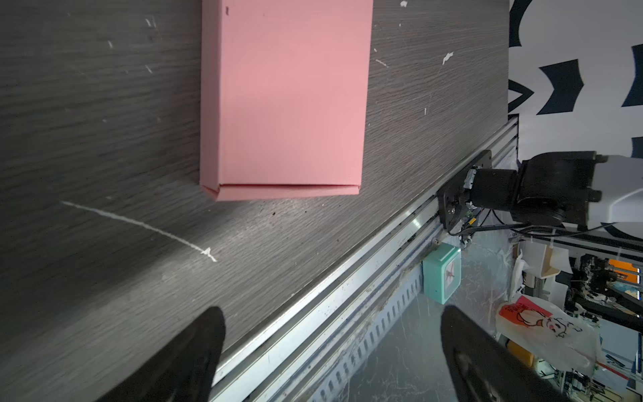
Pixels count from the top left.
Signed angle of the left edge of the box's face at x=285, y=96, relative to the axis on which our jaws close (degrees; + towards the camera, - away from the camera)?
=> 37
